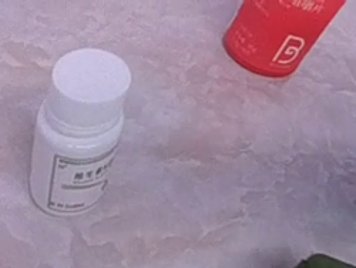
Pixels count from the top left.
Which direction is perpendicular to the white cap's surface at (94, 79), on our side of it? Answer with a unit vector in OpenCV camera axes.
x=0.30, y=-0.63, z=-0.72

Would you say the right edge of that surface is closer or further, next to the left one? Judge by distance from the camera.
Further.

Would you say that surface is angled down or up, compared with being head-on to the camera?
Up.

